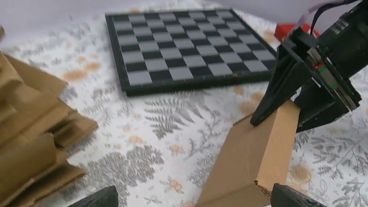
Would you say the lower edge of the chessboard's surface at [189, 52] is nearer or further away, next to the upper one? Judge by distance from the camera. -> Nearer.
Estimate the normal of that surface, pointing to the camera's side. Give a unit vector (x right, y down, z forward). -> x=0.04, y=-0.80, z=-0.59
